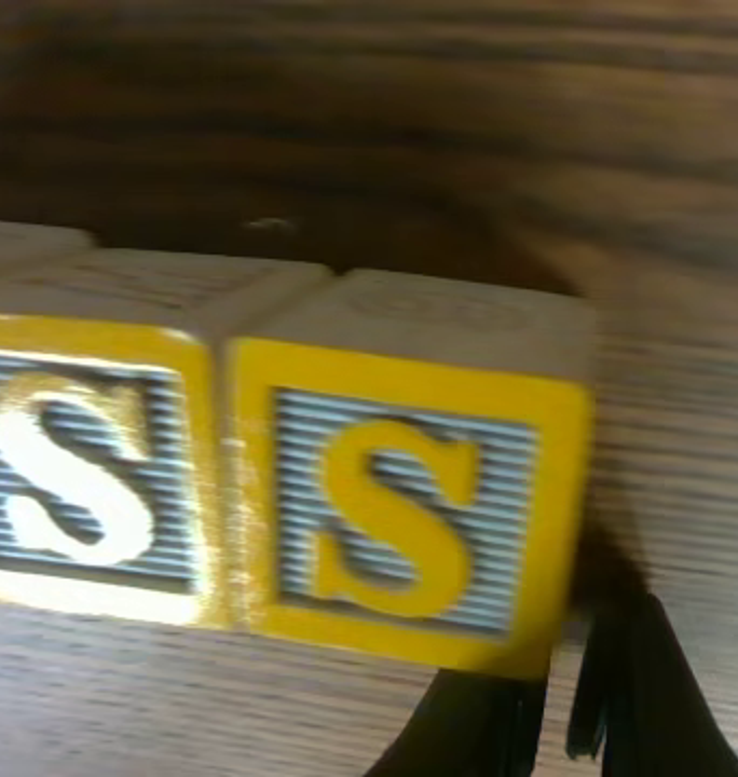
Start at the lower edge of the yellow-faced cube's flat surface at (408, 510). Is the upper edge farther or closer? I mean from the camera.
Closer

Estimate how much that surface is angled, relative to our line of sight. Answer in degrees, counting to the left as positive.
16

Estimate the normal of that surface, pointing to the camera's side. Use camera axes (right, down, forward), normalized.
[-0.30, 0.31, -0.90]

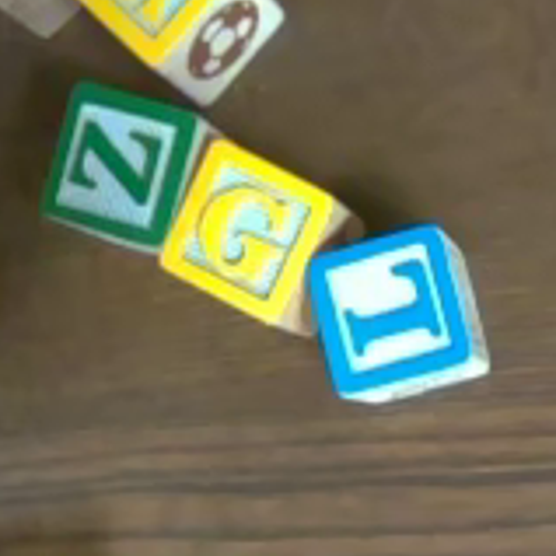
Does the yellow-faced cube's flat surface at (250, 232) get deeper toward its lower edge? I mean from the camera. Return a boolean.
False

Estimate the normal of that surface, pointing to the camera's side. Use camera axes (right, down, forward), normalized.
[-0.30, -0.15, -0.94]

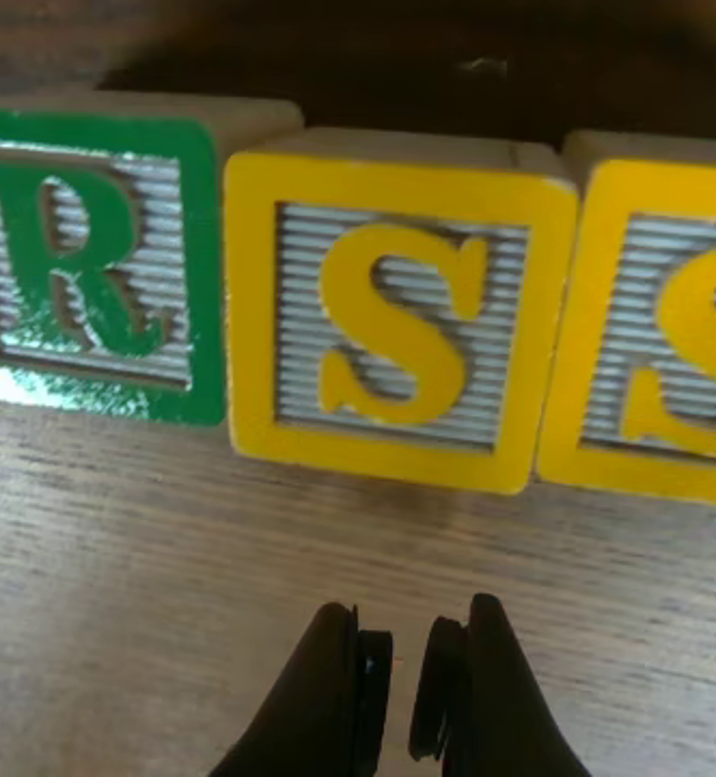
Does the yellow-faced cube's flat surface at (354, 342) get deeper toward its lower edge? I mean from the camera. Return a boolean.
True

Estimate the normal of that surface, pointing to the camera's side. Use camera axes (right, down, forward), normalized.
[-0.17, 0.42, -0.89]

